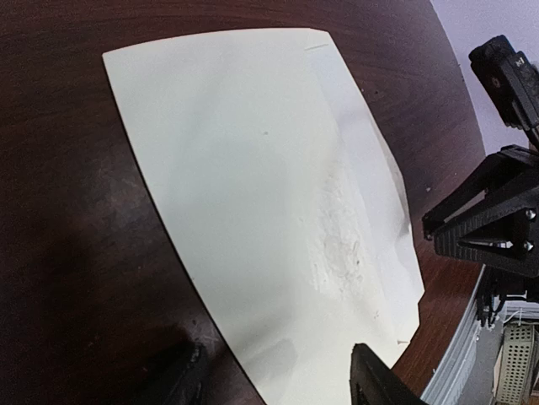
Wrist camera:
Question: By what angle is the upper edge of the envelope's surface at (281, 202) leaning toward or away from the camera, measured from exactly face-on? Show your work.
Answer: Normal (right, down, forward): (0.58, -0.11, -0.81)
Result: Away from the camera by 8 degrees.

